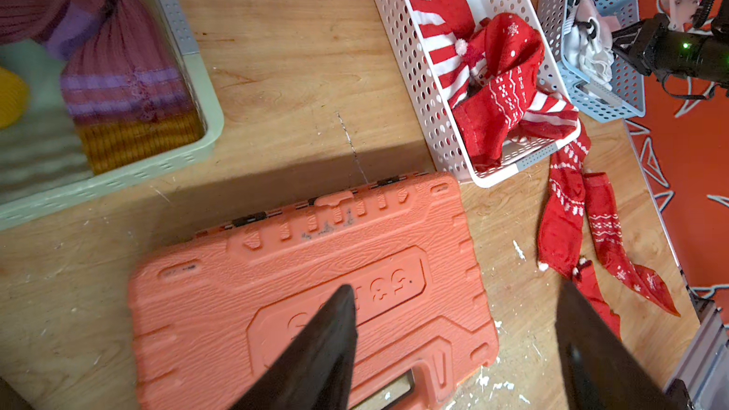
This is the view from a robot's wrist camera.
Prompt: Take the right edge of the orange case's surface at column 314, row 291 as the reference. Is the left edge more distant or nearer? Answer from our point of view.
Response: nearer

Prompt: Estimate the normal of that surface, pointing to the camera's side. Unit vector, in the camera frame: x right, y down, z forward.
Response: [0.27, -0.06, -0.96]

